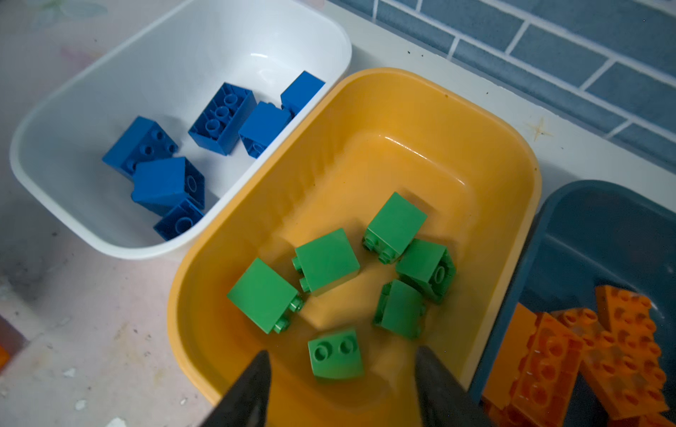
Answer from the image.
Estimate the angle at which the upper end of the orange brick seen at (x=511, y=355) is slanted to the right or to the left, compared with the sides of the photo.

right by 20°

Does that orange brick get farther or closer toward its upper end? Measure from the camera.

farther

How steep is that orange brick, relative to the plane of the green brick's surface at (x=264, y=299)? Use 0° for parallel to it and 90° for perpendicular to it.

3°

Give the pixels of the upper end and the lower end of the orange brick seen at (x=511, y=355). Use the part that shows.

(x=528, y=307) and (x=492, y=405)

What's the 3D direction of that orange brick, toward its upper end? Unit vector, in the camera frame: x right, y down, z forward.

x=0.59, y=-0.73, z=0.35

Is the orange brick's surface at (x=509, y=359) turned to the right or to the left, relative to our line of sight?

right

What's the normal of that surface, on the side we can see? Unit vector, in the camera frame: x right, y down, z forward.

x=0.11, y=-0.35, z=-0.93

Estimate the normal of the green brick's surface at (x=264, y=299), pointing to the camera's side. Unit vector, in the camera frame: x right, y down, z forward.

x=0.01, y=-0.37, z=-0.93

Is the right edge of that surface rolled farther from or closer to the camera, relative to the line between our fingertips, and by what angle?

0°

